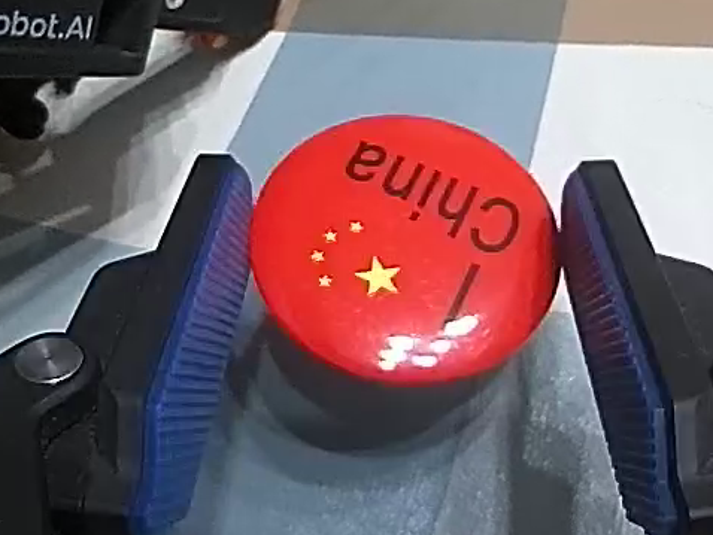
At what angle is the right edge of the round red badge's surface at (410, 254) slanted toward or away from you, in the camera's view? 5 deg away
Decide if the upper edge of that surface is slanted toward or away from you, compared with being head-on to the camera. away
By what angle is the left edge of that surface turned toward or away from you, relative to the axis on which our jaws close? 4 deg toward
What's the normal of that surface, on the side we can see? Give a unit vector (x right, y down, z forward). (0.03, -0.44, -0.90)
